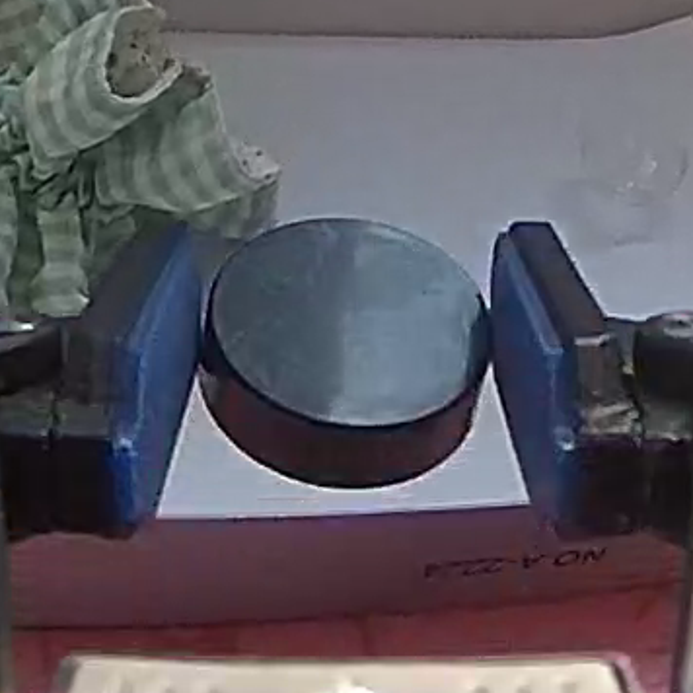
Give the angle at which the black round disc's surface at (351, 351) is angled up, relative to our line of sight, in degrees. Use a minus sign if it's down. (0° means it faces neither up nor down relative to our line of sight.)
41
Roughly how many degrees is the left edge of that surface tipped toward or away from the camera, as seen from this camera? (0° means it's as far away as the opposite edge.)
6 degrees toward the camera
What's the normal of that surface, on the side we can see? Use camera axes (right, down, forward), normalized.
(0.07, -0.66, -0.75)
